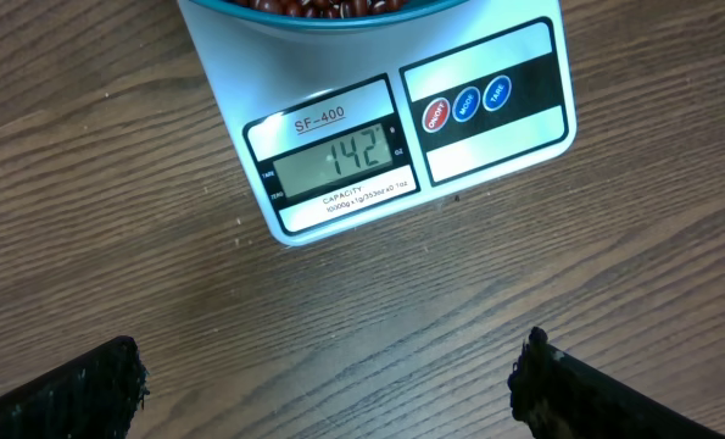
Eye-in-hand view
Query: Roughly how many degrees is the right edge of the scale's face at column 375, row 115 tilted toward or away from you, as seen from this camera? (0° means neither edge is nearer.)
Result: away by 8°
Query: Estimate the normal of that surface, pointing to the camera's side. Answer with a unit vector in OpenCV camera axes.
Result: x=0.11, y=0.29, z=-0.95
